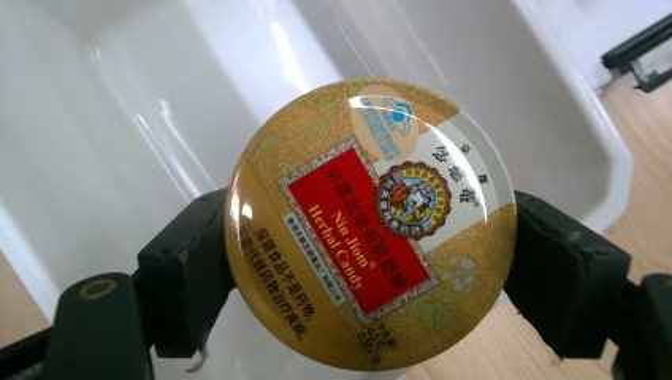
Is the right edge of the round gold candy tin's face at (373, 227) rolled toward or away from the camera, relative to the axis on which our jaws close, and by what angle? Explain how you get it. Normal (right, down, forward): x=0.01, y=0.03, z=-1.00
Line between the fingertips: x=1.00, y=0.01, z=0.01
Result: 0°.
